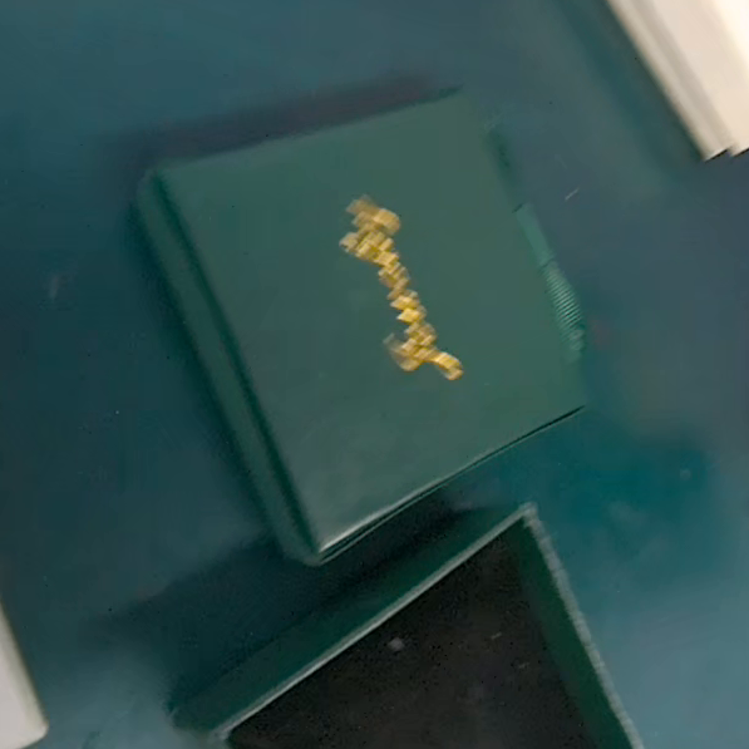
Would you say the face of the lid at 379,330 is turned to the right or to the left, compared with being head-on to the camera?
Right.
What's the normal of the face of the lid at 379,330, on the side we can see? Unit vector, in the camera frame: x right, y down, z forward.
x=0.43, y=-0.12, z=-0.90
